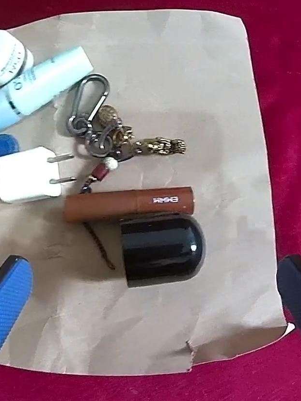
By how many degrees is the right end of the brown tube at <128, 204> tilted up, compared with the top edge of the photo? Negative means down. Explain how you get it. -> Ends: right <194, 197>; left <63, 209>
Result: 6
